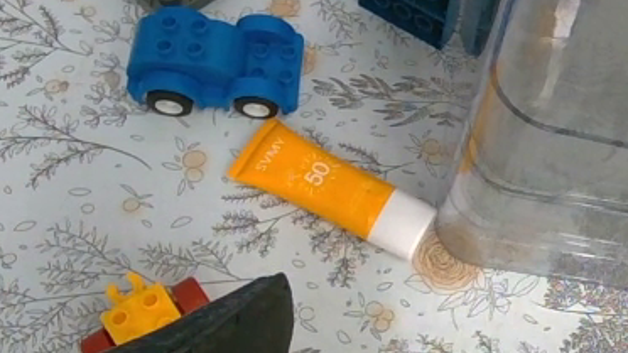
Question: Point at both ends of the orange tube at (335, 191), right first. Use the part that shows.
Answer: (424, 235) and (243, 145)

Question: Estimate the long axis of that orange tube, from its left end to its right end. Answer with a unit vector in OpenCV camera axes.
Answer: x=0.86, y=0.44, z=-0.26

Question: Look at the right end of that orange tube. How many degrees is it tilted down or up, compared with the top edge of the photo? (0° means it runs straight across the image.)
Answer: Down by 27°

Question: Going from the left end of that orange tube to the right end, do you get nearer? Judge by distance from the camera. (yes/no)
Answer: Yes

